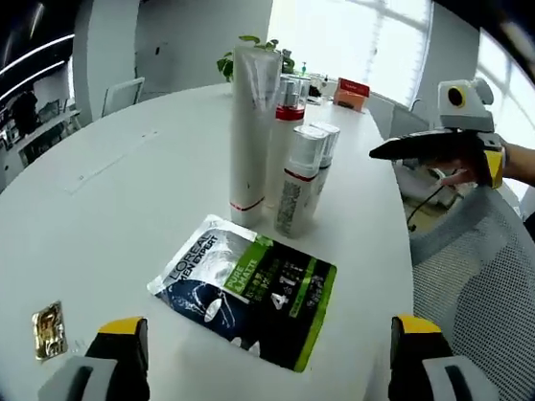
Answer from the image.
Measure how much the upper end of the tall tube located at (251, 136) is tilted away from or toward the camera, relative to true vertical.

away by 1 deg

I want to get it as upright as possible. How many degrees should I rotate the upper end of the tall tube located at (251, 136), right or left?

0 deg

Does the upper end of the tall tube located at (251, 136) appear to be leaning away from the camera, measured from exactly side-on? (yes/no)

no

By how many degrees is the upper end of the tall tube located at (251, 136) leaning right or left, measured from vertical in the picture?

right by 6 deg

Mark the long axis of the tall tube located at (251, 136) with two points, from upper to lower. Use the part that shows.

(262, 48) and (244, 226)

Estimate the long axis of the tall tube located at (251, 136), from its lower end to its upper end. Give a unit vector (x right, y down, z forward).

x=0.13, y=-0.79, z=-0.60

